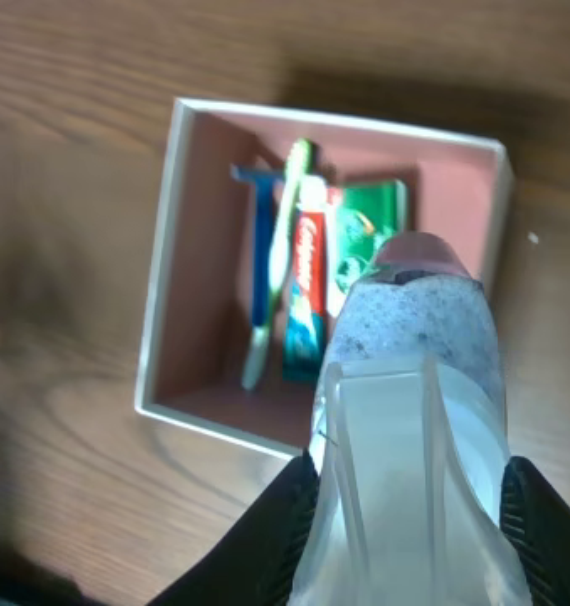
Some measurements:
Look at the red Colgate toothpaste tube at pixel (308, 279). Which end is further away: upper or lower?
the lower end
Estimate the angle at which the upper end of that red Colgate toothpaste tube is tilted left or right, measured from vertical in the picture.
3° right
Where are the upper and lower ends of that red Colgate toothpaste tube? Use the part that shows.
(314, 176) and (302, 380)
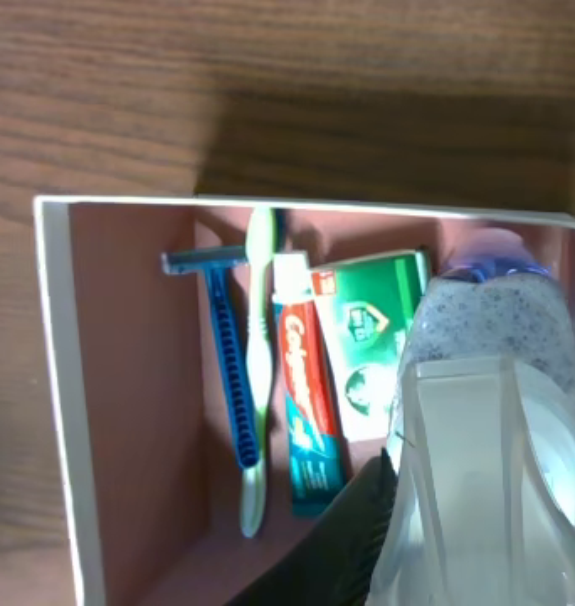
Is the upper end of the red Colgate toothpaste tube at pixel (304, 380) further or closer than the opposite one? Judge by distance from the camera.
closer
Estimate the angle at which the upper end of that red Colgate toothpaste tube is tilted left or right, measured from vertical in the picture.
8° left
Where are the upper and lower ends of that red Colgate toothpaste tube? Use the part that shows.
(287, 252) and (322, 513)
